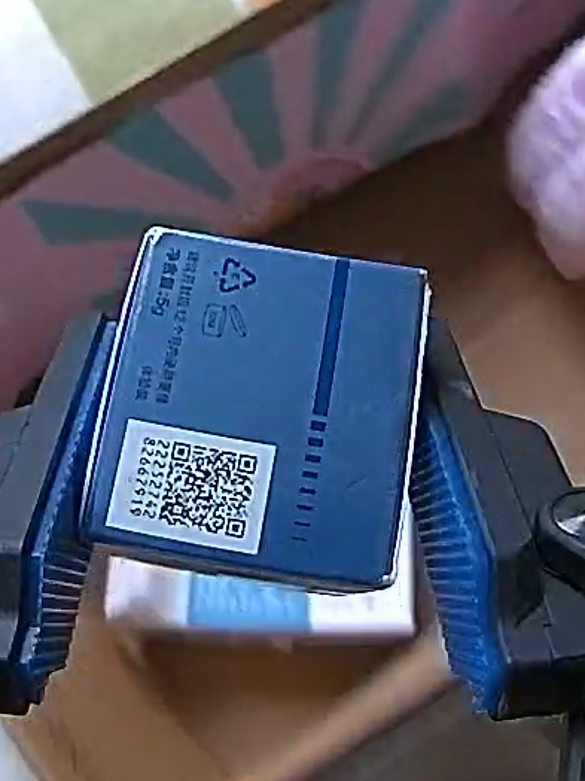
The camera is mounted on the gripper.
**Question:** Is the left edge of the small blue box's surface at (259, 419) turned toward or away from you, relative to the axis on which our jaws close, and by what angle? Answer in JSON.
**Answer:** {"direction": "toward", "degrees": 1}

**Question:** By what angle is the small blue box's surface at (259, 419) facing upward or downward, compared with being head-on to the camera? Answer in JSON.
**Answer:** {"direction": "up", "degrees": 11}

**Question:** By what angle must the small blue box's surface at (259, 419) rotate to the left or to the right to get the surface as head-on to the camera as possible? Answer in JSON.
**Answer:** {"turn": "left", "degrees": 2}

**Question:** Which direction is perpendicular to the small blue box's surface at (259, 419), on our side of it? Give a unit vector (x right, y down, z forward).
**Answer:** x=0.07, y=-0.23, z=-0.97

